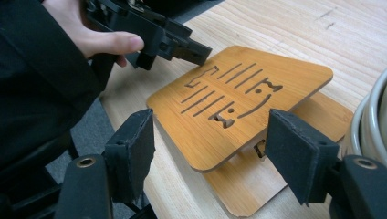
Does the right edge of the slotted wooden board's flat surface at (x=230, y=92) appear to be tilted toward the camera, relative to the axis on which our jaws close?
Yes
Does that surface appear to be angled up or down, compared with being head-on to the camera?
Up
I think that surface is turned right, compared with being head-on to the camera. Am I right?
No
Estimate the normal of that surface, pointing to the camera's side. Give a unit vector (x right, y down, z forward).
(-0.34, -0.70, -0.63)
